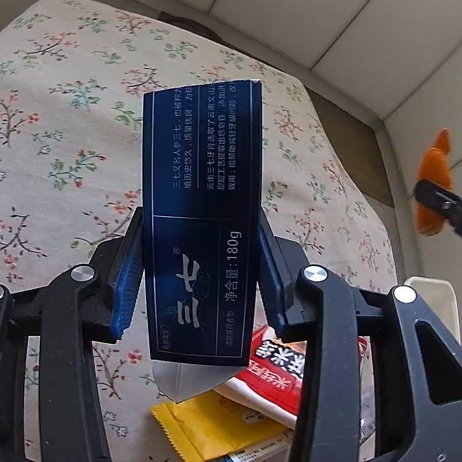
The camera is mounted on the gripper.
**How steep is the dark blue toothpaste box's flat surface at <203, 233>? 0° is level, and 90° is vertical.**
49°

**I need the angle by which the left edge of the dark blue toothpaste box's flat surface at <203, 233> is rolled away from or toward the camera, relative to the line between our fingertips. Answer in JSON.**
{"direction": "away", "degrees": 10}

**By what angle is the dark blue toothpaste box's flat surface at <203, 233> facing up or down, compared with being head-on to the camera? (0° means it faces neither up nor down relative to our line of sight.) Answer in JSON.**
{"direction": "down", "degrees": 14}

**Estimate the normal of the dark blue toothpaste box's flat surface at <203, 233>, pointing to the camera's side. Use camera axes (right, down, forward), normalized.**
[-0.07, 0.24, -0.97]

